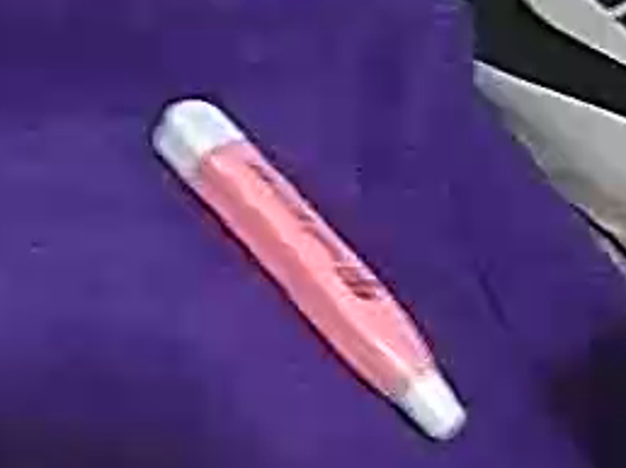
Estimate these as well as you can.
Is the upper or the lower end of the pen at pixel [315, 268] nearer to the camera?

Lower

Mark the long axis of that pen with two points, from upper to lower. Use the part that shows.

[166, 109] and [456, 434]

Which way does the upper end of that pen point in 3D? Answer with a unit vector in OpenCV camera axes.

(-0.67, -0.71, 0.22)

